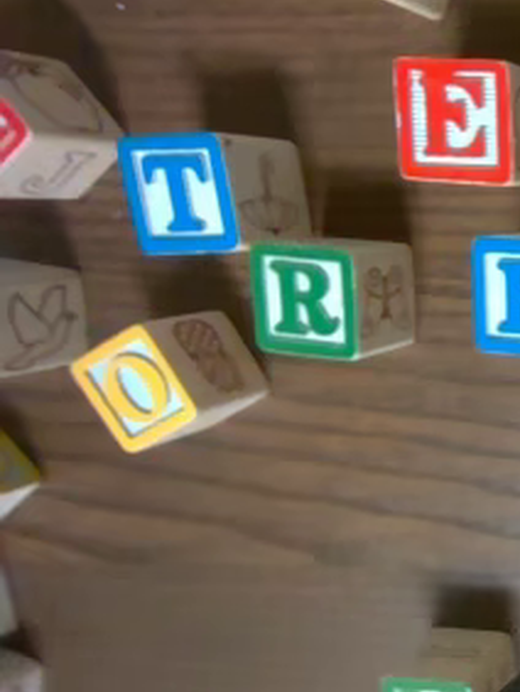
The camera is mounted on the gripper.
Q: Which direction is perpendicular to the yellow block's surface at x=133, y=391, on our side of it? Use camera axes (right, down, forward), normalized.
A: [-0.61, 0.20, -0.76]
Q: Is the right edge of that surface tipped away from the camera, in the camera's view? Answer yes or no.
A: No.
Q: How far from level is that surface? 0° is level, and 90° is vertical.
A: 1 deg.
